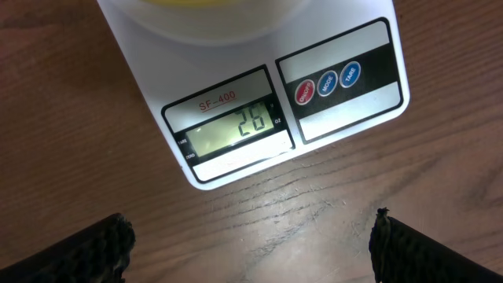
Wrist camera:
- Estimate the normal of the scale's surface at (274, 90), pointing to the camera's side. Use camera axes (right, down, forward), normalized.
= x=0.06, y=0.31, z=-0.95
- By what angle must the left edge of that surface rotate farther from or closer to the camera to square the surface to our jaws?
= turn it 4 degrees farther from the camera
